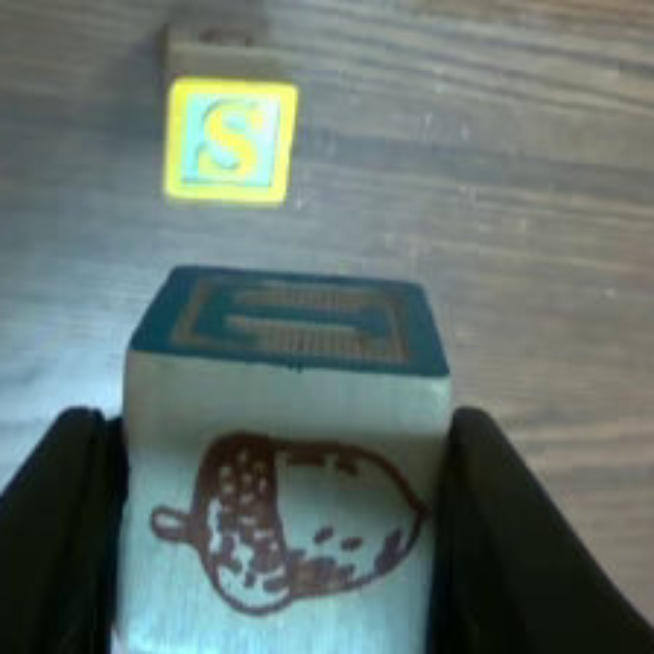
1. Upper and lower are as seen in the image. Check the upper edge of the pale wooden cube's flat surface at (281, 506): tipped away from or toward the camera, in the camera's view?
Toward
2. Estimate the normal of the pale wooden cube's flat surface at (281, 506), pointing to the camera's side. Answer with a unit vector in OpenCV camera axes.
(0.03, 0.16, -0.99)
